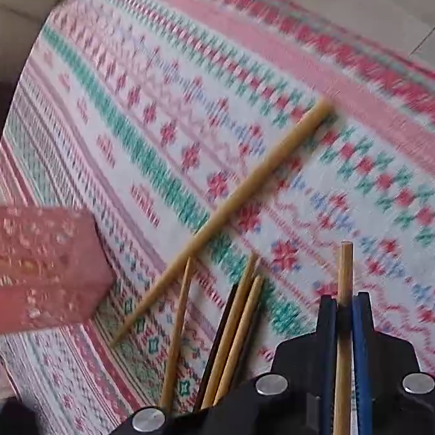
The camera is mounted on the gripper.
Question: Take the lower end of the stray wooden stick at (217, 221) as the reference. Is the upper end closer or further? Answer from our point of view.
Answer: closer

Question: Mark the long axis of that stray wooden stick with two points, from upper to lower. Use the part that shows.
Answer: (331, 102) and (111, 346)

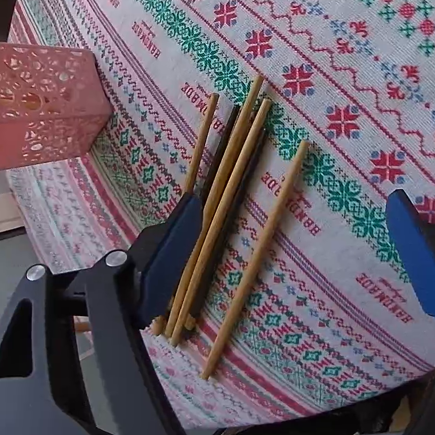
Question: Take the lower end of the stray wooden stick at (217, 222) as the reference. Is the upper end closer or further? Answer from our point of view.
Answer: closer

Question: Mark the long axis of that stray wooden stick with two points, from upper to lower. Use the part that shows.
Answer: (269, 99) and (171, 345)

